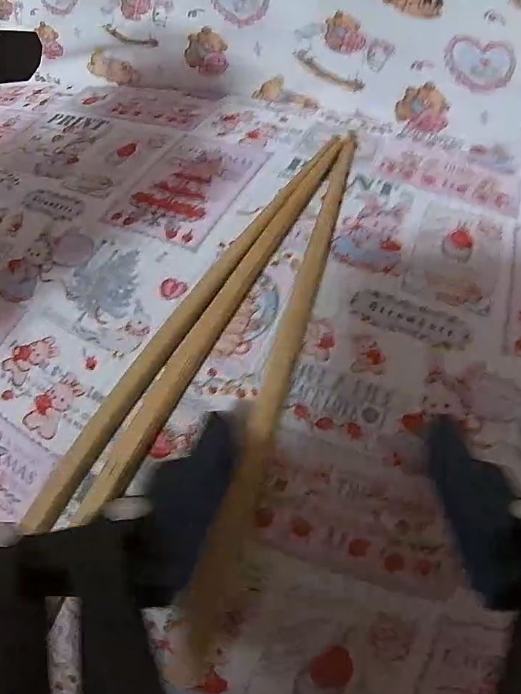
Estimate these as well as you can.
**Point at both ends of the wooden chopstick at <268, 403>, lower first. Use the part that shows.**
<193, 663> and <353, 141>

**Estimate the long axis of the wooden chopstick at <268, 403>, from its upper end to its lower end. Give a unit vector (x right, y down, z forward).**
[-0.29, 0.83, -0.48]

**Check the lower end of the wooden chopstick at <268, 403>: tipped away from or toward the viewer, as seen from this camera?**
Toward the viewer.

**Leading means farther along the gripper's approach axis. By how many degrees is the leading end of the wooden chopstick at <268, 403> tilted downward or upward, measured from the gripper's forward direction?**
Upward by 38°.

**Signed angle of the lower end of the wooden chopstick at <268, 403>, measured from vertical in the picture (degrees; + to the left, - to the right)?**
17

